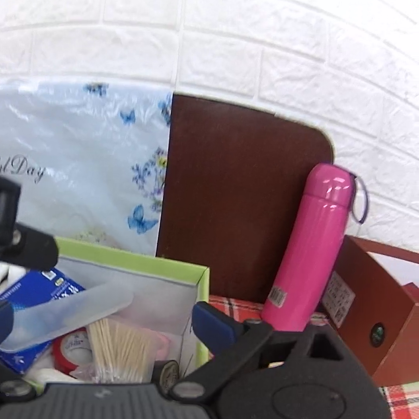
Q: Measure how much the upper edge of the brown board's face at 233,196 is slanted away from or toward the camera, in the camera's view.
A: 13° toward
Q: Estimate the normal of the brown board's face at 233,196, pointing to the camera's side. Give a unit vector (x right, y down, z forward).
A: x=0.06, y=0.26, z=-0.96
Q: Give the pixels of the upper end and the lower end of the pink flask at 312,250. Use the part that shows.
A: 335,165 and 278,331
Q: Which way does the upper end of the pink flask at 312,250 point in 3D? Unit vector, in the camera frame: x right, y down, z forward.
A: x=0.29, y=-0.96, z=-0.07
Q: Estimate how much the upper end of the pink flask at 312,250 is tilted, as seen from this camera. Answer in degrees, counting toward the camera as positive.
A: 5
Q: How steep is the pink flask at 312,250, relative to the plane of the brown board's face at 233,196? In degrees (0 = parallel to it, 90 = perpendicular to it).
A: 9°
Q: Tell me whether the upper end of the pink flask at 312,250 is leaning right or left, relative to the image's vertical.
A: right
